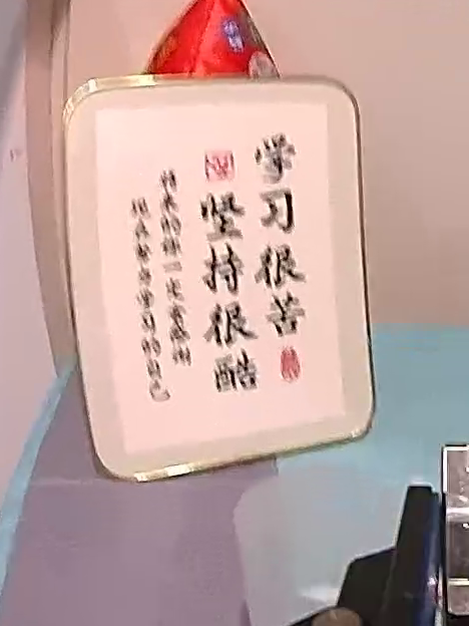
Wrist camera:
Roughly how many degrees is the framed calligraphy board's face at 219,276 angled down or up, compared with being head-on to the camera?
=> down by 1 deg
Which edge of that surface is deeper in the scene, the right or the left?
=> the right edge
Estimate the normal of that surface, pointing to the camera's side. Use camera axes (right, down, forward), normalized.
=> x=0.18, y=0.06, z=-0.98
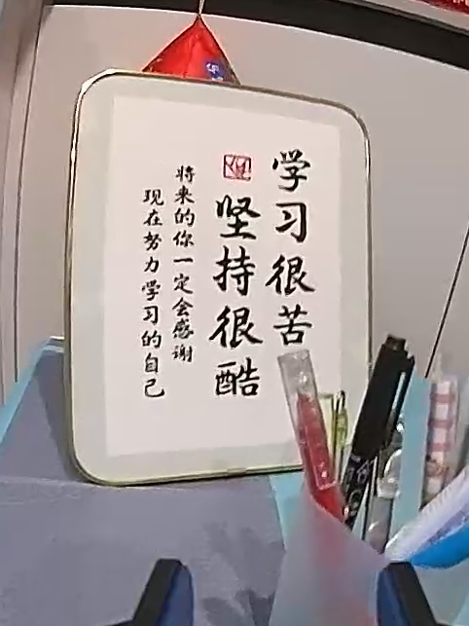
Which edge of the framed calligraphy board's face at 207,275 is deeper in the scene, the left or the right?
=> the right edge
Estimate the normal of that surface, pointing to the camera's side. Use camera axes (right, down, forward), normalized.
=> x=0.35, y=-0.06, z=-0.93
